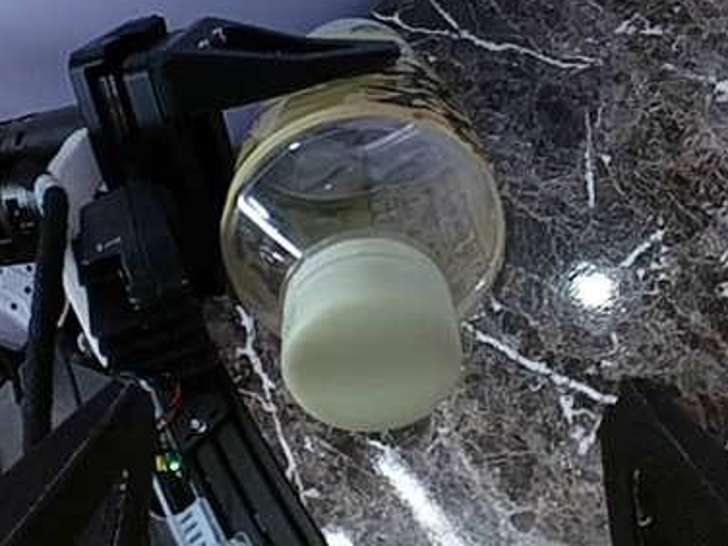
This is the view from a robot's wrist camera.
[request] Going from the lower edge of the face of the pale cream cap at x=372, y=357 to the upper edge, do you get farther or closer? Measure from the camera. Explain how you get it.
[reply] Normal (right, down, forward): x=0.00, y=0.44, z=-0.90
Result: closer
